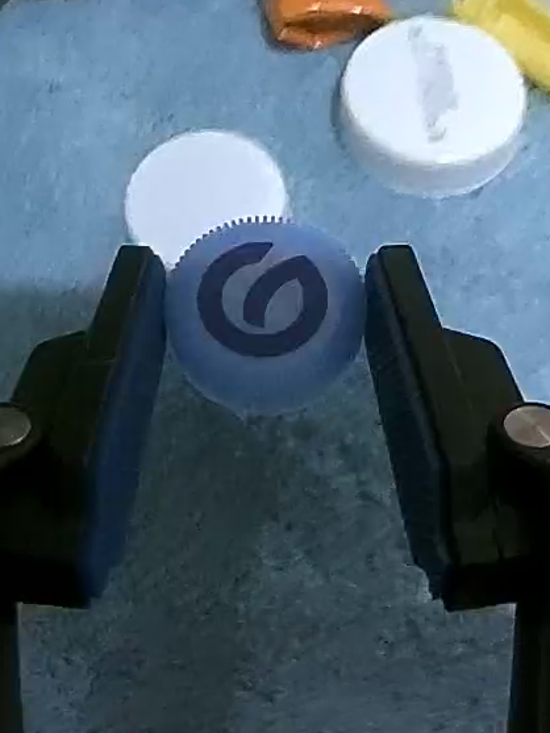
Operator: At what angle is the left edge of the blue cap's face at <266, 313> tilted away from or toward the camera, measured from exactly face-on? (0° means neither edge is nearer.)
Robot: Away by 5 deg.
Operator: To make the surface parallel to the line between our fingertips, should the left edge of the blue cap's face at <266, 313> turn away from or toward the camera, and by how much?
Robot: Turn it toward the camera by 6 deg.
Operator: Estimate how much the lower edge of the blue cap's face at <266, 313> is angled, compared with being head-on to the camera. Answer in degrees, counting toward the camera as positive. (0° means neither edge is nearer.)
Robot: 19
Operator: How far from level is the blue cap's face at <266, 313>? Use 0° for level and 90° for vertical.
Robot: 2 deg.
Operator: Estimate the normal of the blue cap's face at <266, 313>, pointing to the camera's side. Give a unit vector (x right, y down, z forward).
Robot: x=-0.08, y=-0.26, z=-0.96
